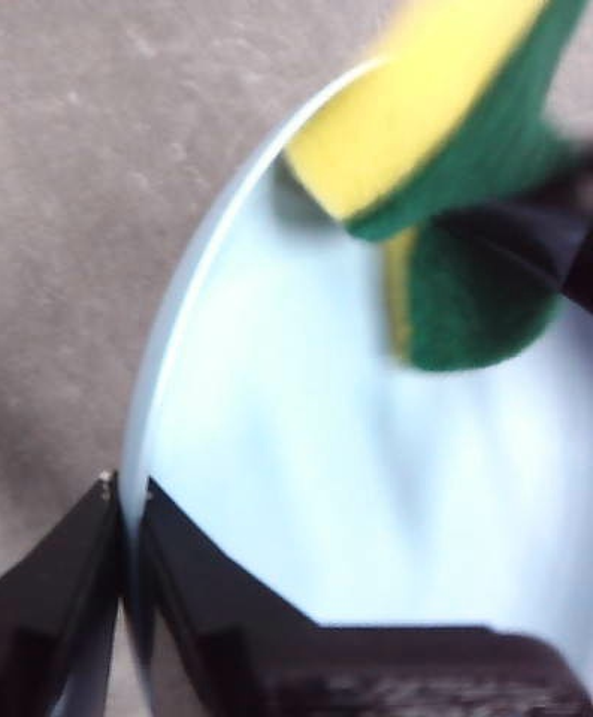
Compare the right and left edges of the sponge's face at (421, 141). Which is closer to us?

Left

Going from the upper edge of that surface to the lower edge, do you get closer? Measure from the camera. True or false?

False

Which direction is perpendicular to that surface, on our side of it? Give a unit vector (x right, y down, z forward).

[0.49, 0.43, -0.76]

